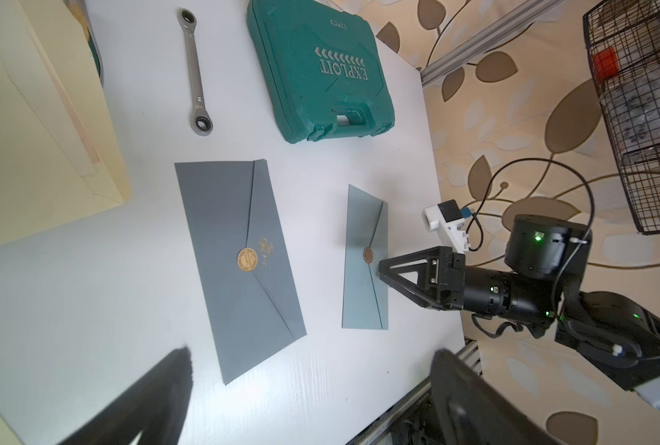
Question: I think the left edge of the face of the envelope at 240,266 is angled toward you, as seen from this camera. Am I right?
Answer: yes

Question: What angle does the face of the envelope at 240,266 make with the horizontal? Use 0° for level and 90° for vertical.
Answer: 1 deg

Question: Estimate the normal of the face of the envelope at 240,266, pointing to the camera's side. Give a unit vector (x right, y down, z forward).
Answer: (0.67, -0.17, -0.72)

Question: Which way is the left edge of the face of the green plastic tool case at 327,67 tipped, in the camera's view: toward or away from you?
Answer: toward me

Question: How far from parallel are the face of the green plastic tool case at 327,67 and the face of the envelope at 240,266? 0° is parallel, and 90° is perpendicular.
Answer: 1 deg

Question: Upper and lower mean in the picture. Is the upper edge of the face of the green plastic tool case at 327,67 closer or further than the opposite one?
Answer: further

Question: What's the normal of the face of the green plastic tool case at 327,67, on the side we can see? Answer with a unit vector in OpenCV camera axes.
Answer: (0.68, -0.15, -0.71)

